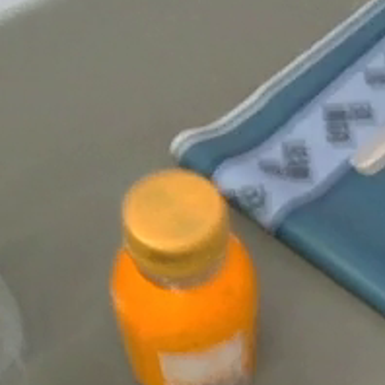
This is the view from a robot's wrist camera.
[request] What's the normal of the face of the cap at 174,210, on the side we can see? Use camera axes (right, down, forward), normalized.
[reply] (-0.05, -0.59, -0.81)
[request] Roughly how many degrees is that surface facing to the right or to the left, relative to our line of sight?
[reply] 5° left
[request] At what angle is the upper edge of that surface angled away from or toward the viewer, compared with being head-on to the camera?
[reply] 35° away
